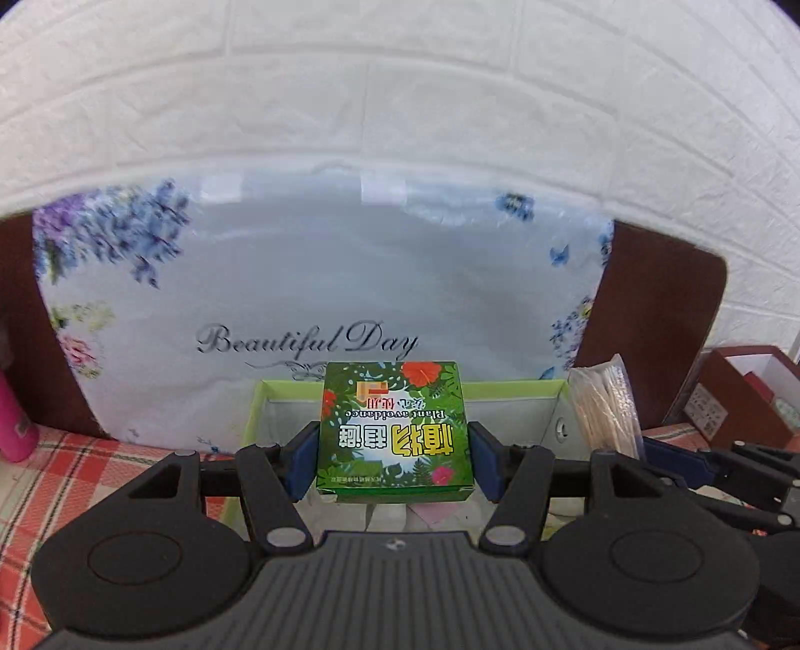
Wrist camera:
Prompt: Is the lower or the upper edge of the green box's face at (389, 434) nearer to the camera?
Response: lower

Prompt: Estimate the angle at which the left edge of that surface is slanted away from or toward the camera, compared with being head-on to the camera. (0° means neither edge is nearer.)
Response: 0 degrees

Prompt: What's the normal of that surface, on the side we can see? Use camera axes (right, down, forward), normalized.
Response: [0.02, -0.65, -0.76]

